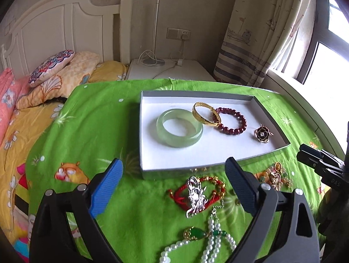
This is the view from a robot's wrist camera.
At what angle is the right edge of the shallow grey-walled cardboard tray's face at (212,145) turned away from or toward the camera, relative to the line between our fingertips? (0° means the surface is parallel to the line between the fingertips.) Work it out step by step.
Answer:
Normal (right, down, forward): [0.13, -0.64, -0.75]
Line between the fingertips: [1.00, 0.01, 0.02]
Result: away by 7°
